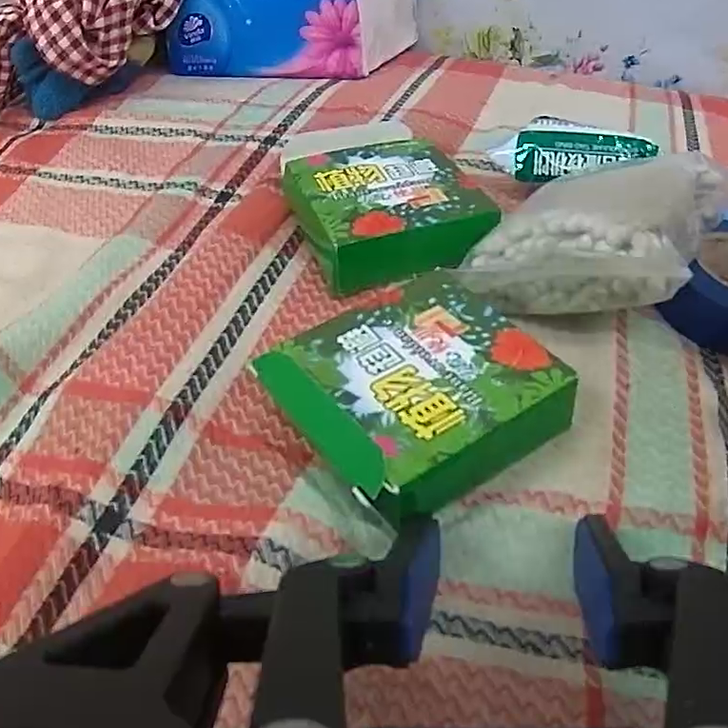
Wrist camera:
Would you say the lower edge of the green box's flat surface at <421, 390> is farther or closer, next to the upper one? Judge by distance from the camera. closer
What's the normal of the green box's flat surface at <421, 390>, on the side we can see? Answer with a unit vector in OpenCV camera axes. [-0.06, -0.73, -0.68]
